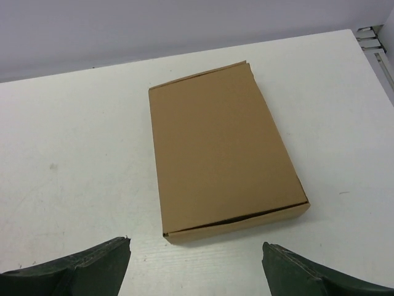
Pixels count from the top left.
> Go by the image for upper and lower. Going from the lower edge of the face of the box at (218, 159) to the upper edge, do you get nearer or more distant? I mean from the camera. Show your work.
Normal (right, down, forward): x=-0.15, y=-0.47, z=-0.87
Result: more distant
